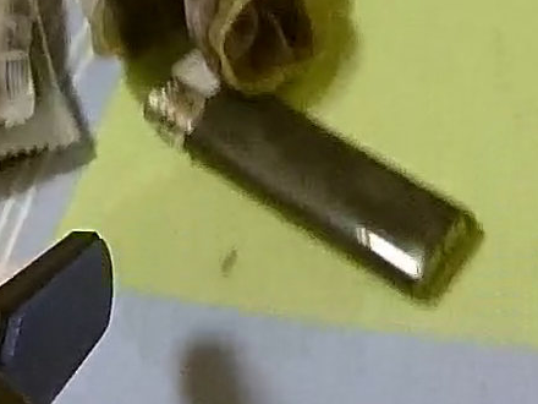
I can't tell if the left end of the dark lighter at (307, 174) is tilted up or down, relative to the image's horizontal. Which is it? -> Up.
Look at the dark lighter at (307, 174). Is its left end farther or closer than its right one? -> Farther.
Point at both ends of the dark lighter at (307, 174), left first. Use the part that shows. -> (155, 84) and (461, 261)
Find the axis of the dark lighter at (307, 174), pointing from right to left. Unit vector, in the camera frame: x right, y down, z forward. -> [-0.77, -0.47, 0.43]
